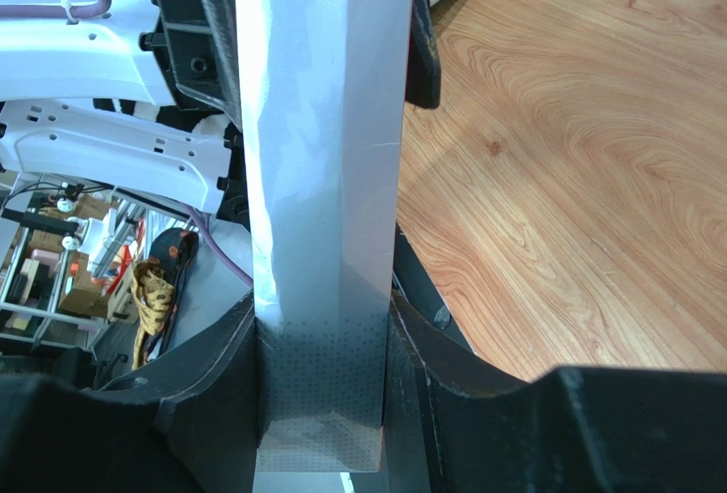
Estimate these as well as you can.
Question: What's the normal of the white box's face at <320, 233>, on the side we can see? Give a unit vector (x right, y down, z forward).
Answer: (0.10, 0.28, -0.96)

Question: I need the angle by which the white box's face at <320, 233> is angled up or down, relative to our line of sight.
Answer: 15 degrees down.

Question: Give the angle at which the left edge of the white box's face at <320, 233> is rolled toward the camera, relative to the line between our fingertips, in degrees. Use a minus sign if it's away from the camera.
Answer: 1

